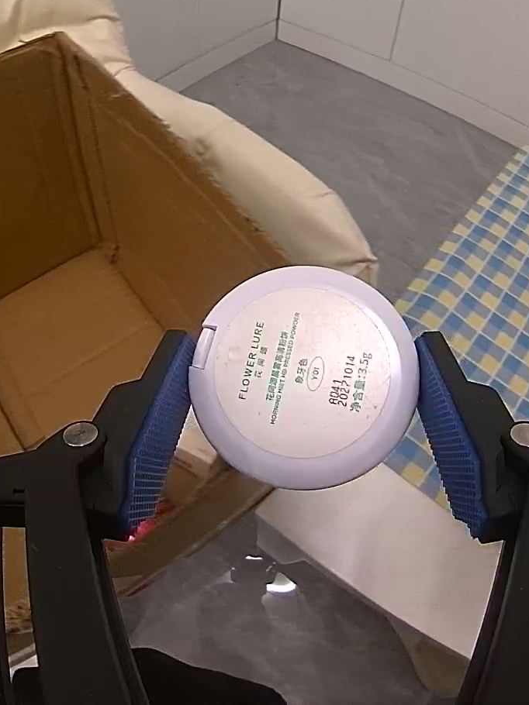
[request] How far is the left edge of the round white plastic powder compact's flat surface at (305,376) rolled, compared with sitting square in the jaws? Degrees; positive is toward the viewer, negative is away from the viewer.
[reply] 0
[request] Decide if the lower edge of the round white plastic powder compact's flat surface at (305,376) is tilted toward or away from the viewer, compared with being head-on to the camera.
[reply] toward
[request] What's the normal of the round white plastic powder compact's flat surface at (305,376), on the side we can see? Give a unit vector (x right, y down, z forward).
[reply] x=-0.06, y=-0.20, z=-0.98
